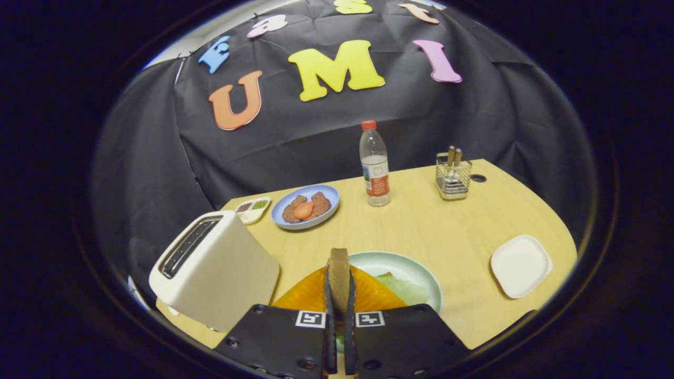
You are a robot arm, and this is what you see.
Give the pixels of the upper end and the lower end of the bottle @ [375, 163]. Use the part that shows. [367, 120] and [380, 206]
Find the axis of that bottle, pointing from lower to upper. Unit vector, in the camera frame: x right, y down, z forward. x=-0.19, y=-0.91, z=-0.36
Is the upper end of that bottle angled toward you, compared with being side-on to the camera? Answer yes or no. Yes.
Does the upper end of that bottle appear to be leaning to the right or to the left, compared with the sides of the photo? To the left.
